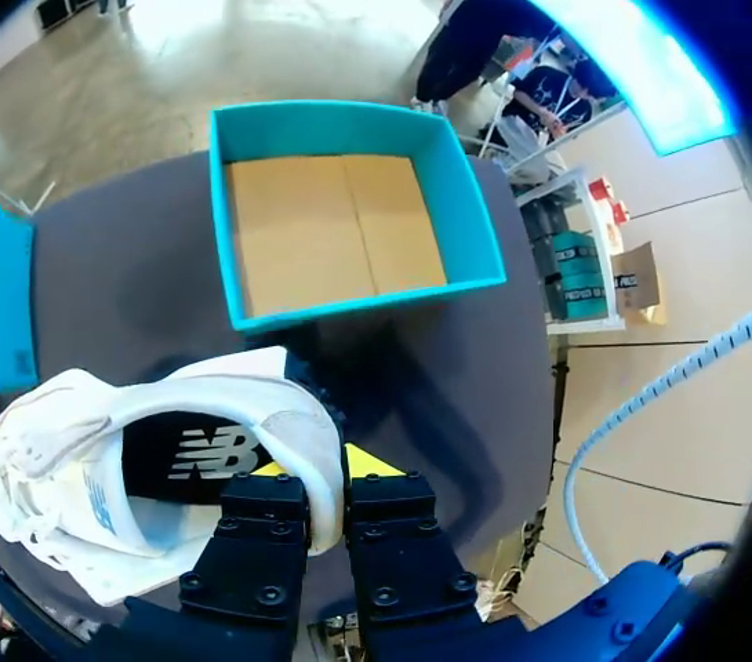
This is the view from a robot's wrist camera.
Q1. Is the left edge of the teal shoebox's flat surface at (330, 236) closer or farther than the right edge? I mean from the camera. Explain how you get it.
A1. Normal (right, down, forward): (0.40, -0.05, -0.92)
Result: closer

